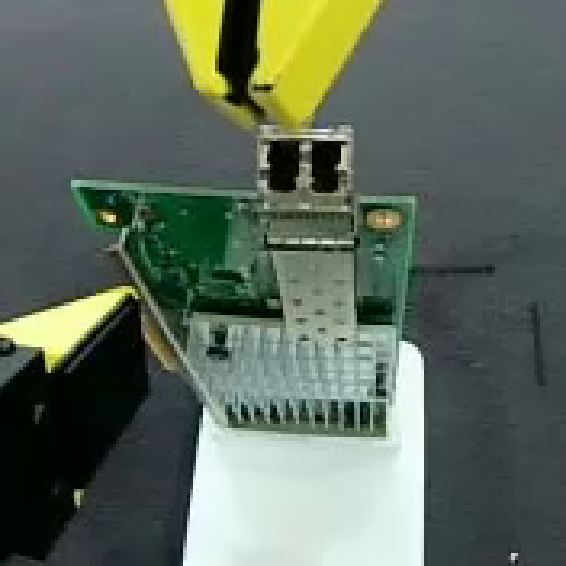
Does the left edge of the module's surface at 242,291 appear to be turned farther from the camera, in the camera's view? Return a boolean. True
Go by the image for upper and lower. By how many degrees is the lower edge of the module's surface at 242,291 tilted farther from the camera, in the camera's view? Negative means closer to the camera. 56
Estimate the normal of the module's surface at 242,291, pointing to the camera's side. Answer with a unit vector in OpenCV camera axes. [-0.12, 0.81, -0.57]
